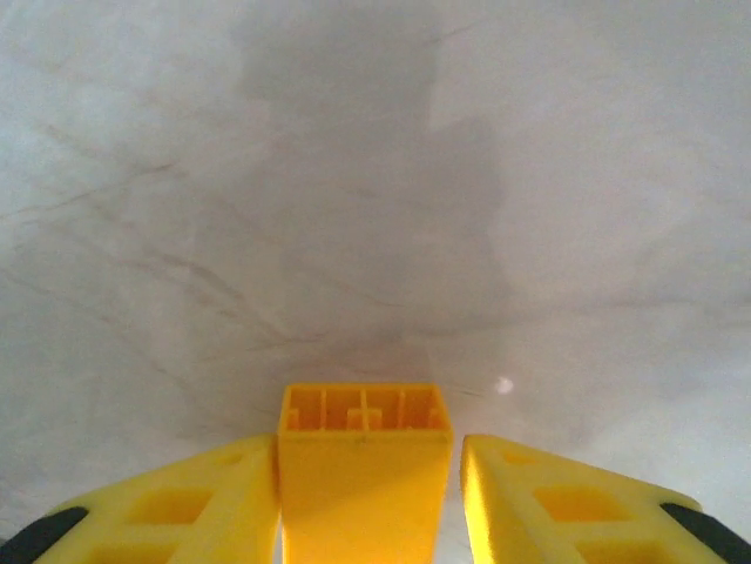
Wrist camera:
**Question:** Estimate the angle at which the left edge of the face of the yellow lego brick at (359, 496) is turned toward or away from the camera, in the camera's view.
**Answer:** 7° toward

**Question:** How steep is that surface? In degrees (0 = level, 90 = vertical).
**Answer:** 2°

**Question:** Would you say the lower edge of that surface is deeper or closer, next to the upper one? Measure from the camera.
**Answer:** Deeper

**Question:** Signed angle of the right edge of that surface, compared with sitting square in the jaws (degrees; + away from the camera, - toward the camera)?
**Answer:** 5

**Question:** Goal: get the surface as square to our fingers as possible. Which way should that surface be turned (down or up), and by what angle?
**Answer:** Turn it 3° down

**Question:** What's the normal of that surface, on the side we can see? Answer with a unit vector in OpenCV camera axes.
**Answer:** x=0.10, y=0.39, z=-0.91

